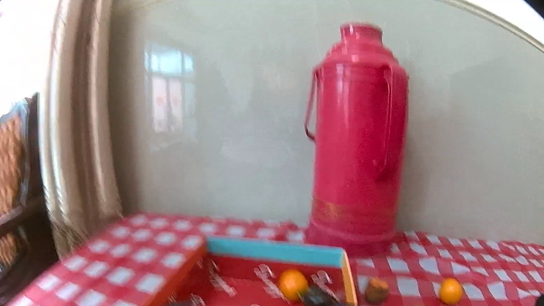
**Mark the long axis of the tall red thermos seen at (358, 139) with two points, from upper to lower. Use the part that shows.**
(356, 23) and (346, 258)

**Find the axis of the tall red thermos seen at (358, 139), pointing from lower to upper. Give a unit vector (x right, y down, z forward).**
x=-0.01, y=-0.99, z=-0.11

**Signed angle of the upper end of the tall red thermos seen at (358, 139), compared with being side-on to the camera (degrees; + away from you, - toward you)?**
-3

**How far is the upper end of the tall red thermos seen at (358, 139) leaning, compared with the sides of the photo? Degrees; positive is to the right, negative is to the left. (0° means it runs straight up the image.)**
2

